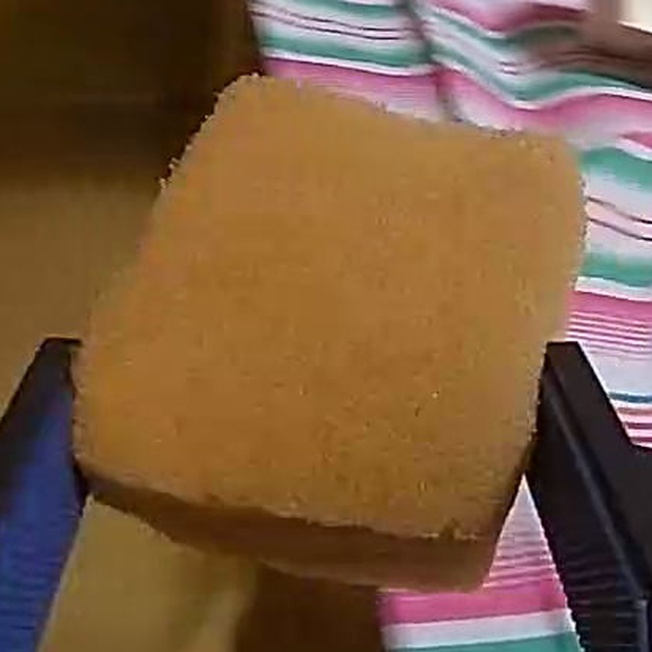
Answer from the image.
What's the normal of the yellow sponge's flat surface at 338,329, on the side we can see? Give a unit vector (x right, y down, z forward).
x=-0.01, y=-0.46, z=-0.89
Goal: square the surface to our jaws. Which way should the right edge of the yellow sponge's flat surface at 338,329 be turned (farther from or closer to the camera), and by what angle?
Turn it farther from the camera by 3°
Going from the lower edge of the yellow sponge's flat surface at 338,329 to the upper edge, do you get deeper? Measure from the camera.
Yes
